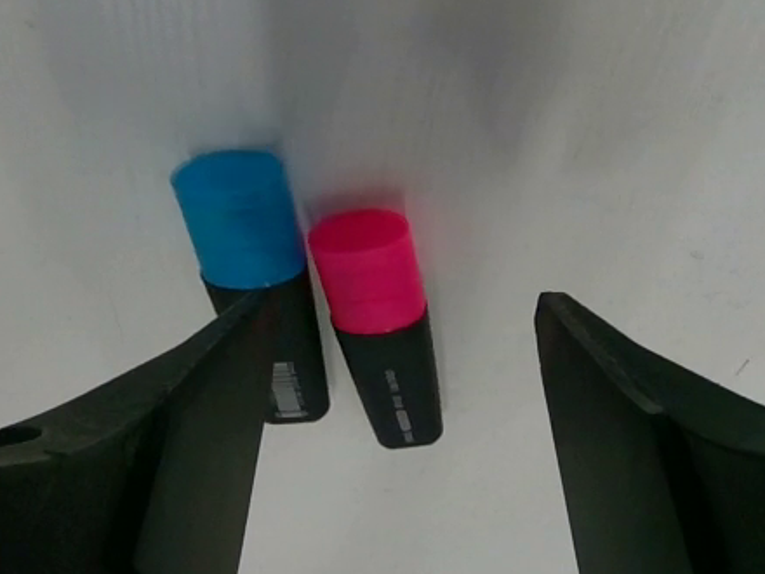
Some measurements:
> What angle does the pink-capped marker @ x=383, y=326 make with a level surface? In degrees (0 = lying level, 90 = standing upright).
0°
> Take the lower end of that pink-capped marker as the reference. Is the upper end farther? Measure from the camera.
no
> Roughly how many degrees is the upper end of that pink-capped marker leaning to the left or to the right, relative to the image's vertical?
to the left by 15°
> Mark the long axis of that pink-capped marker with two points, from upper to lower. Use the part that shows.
x=352, y=210 and x=415, y=447
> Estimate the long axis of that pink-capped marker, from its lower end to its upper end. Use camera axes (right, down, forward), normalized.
[-0.16, -0.64, -0.75]
